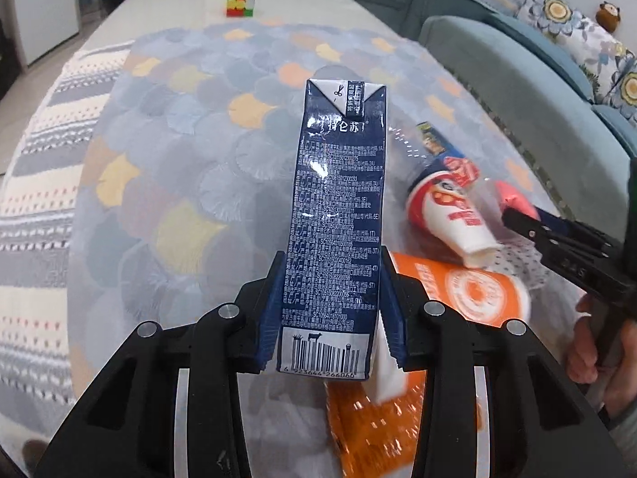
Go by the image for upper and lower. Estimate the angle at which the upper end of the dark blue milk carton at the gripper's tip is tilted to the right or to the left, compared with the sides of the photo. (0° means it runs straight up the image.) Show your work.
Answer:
Ends: upper (345, 80); lower (322, 377)
Result: 5 deg to the right
